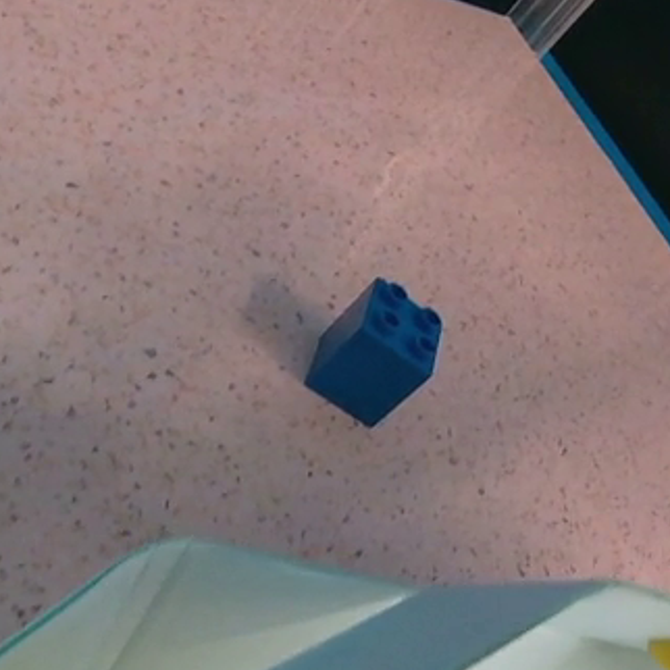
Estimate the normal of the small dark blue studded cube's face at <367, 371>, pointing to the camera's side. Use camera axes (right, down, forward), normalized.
[-0.22, 0.61, -0.76]

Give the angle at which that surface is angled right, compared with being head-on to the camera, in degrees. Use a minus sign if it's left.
-15

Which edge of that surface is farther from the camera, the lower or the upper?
lower

